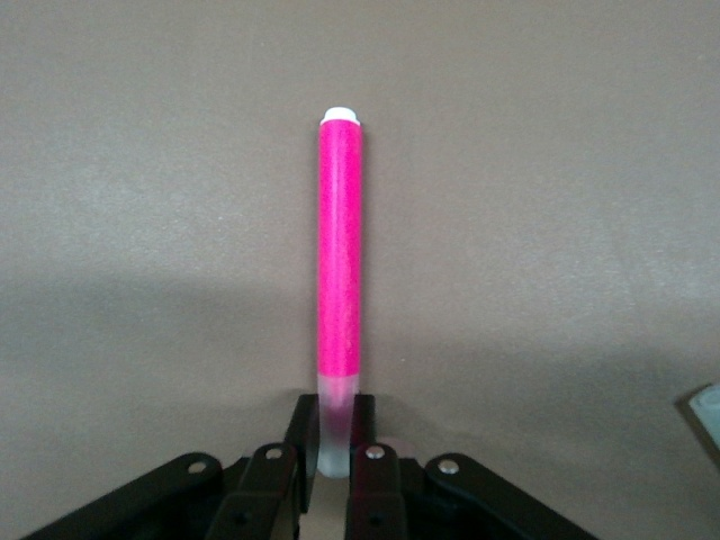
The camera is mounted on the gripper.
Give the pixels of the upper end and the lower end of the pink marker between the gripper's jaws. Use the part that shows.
340,107 and 336,477
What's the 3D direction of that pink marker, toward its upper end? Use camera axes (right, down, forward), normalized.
x=0.01, y=-1.00, z=-0.01
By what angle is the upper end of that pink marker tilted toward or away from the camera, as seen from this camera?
4° toward
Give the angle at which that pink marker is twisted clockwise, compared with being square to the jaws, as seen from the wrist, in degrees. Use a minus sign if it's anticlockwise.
2
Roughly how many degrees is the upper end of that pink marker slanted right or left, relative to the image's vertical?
1° right
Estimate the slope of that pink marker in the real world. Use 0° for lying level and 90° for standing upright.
3°
